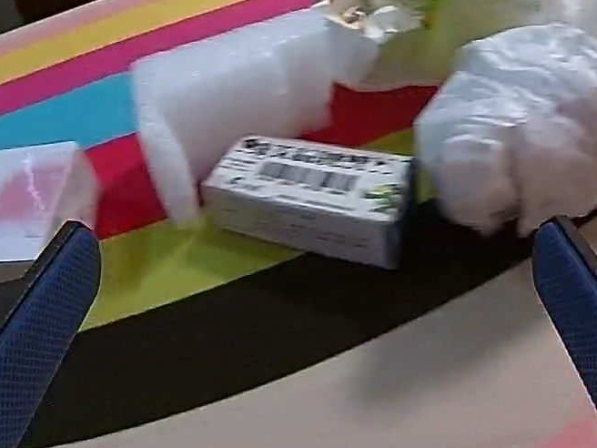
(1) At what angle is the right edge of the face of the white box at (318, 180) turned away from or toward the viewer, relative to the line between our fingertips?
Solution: Toward by 11°.
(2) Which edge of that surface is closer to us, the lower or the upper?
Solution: Lower.
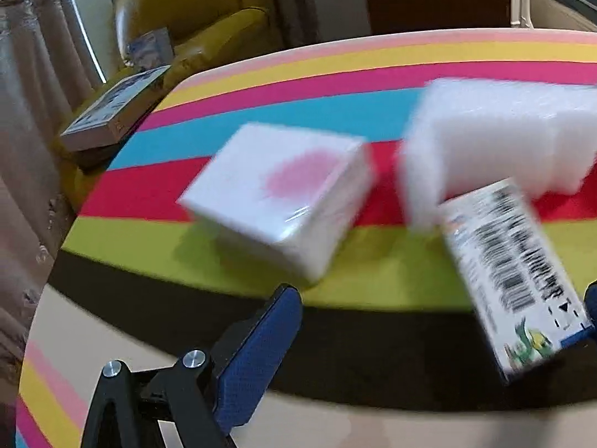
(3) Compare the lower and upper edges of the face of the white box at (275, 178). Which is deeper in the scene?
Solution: Upper.
